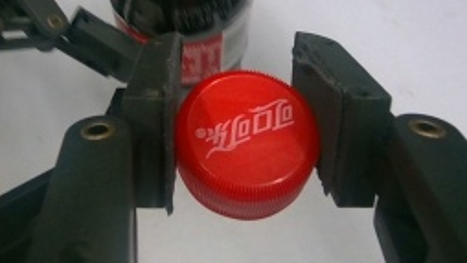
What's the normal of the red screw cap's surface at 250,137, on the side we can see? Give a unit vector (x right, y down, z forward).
x=0.09, y=-0.43, z=-0.90
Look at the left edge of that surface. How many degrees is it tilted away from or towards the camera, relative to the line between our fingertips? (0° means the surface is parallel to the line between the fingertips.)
Towards by 1°.
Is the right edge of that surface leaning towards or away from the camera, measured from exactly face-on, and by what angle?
Away by 8°.
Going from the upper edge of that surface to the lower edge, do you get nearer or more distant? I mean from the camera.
Nearer.
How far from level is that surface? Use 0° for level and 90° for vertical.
8°.
